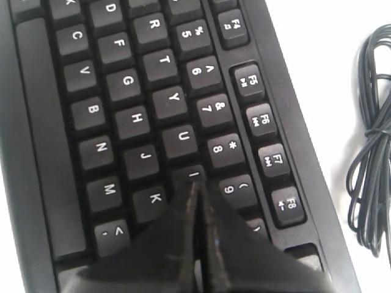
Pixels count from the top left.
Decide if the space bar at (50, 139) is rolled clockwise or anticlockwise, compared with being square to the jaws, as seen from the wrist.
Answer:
anticlockwise
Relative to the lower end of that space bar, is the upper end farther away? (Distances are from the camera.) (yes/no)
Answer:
yes
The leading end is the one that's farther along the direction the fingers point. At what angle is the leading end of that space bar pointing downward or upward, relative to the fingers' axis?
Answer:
upward by 59°
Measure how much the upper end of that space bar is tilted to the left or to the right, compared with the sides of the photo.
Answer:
to the left by 10°
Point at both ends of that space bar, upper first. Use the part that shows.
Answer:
(28, 18) and (71, 255)
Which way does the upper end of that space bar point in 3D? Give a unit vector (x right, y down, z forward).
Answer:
(-0.25, -0.96, 0.13)
